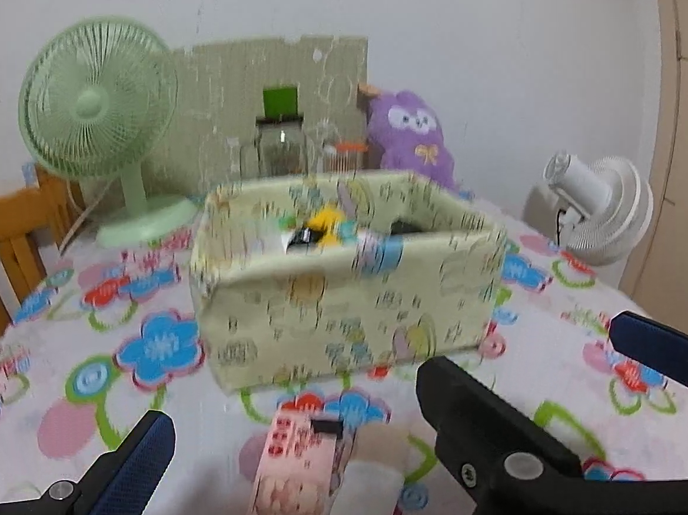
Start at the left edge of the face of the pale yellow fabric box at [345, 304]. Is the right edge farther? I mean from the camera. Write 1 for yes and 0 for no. 1
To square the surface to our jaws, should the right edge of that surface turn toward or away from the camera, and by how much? turn it toward the camera by 12°
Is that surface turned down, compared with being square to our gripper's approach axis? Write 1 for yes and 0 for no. 1
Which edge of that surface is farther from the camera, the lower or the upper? the lower edge
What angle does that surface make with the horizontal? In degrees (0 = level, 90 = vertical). 89°
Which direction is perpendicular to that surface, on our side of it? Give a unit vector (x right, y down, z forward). (0.26, 0.46, -0.85)
